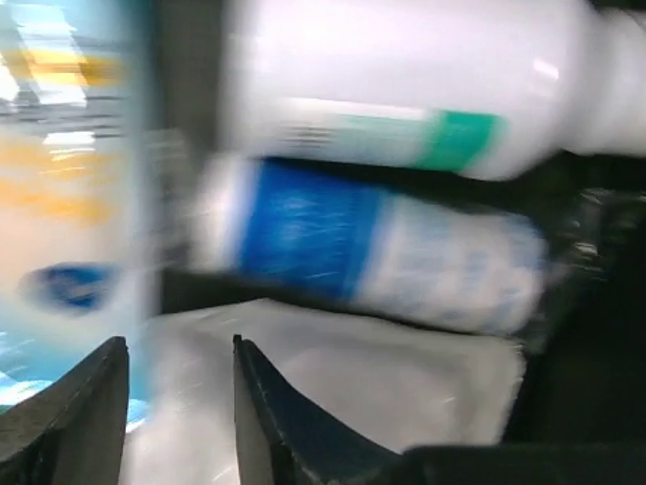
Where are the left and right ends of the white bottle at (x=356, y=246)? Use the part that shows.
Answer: (x=196, y=204) and (x=539, y=294)
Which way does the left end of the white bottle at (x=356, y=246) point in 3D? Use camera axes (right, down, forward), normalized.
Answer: [-0.96, -0.26, -0.14]
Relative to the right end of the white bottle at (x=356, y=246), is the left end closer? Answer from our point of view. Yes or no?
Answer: yes
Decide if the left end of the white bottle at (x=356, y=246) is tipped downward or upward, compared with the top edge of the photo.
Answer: upward
